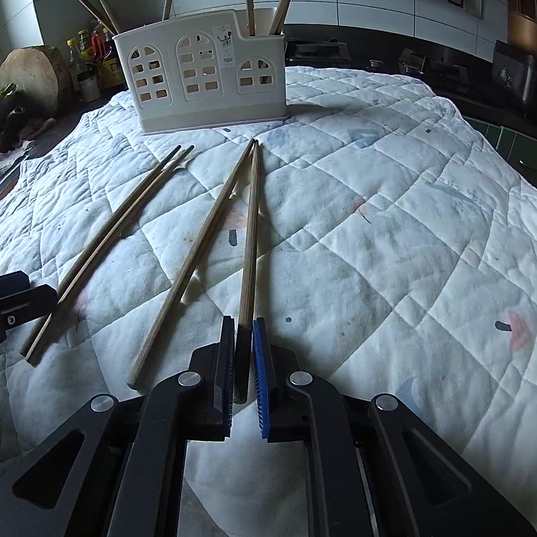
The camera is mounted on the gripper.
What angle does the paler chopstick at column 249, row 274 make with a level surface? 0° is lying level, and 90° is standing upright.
2 degrees
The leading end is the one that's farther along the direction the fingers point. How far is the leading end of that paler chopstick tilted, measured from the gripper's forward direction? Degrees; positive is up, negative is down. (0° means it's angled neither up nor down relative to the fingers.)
32
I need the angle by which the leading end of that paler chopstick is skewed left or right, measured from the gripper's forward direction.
5 degrees right
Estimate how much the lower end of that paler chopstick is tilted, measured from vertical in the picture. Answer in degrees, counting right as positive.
-4
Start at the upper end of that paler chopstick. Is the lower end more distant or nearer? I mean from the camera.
Nearer
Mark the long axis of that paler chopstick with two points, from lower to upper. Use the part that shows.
column 238, row 403 and column 257, row 144
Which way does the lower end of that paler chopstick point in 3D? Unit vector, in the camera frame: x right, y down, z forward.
[-0.01, 0.76, -0.65]
